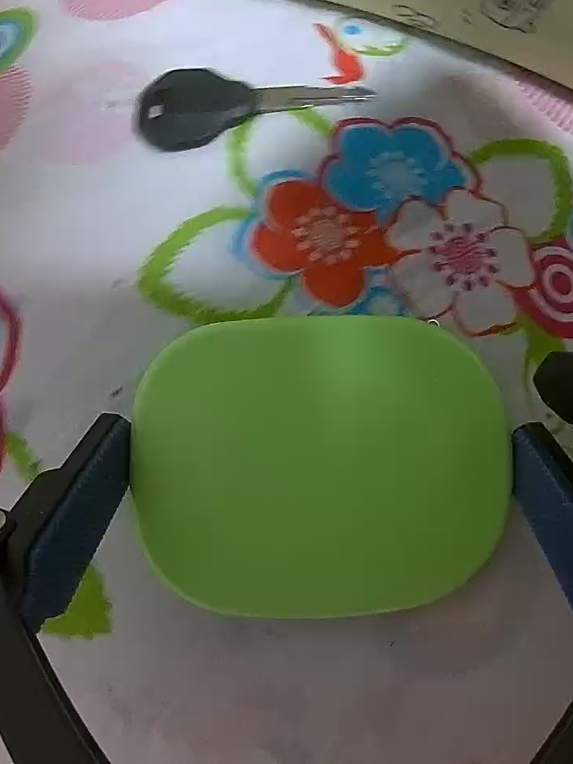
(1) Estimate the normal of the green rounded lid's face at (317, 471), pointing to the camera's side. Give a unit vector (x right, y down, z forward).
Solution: x=-0.04, y=-0.11, z=-0.99
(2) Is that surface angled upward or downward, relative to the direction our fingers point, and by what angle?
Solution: upward by 33 degrees
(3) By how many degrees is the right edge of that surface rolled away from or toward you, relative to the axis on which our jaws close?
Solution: 0 degrees
